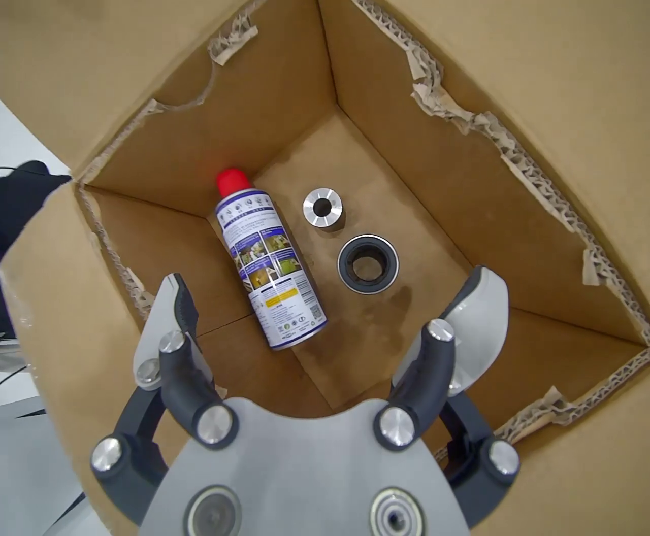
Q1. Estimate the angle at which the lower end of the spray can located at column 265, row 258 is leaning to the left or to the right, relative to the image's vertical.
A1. 23° to the right

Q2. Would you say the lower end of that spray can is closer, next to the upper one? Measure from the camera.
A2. yes

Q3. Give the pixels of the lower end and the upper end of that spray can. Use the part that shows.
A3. column 301, row 342 and column 227, row 168

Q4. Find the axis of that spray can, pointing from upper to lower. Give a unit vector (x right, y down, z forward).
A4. [0.42, 0.91, -0.08]

